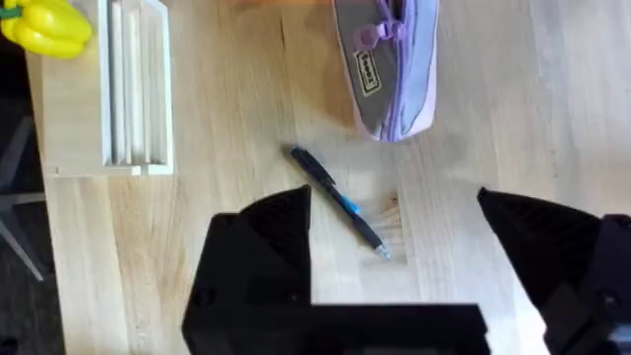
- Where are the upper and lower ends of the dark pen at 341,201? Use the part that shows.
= 294,145 and 390,258
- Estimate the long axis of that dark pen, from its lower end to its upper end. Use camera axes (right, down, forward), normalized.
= x=-0.64, y=-0.76, z=0.10
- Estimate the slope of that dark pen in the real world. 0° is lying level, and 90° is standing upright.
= 2°
